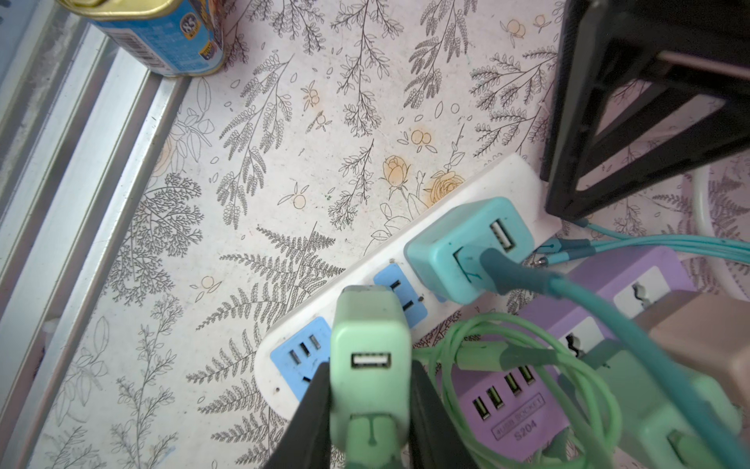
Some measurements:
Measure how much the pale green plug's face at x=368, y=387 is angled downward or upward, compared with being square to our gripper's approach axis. upward by 28°
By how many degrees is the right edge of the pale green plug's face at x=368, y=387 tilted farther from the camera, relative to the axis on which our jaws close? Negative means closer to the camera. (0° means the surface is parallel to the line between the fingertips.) 3
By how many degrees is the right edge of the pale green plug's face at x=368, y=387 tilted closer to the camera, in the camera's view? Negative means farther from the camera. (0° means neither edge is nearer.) -4
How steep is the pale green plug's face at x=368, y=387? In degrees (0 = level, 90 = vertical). 1°
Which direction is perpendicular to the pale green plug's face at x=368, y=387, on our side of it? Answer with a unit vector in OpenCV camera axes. (0.09, -0.01, -1.00)
